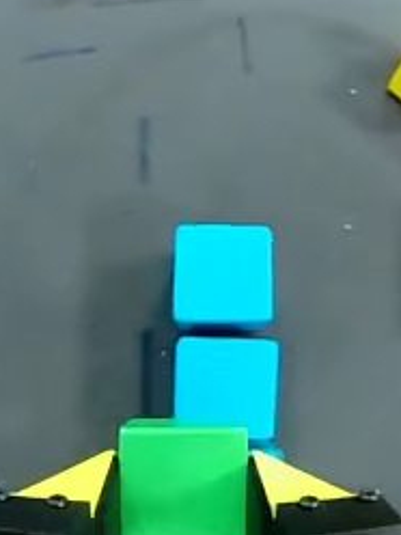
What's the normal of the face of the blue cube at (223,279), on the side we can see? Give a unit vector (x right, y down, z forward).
(0.00, -0.24, -0.97)
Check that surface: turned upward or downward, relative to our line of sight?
Up.
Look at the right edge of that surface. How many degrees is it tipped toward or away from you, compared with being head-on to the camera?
3° away.
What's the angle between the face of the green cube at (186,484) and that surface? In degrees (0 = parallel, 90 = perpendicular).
3°.
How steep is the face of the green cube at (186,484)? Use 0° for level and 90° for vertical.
4°.
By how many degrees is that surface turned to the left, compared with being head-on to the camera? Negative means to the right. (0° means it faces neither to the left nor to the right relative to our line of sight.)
-1
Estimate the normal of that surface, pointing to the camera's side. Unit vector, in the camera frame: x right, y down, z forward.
(0.04, -0.28, -0.96)
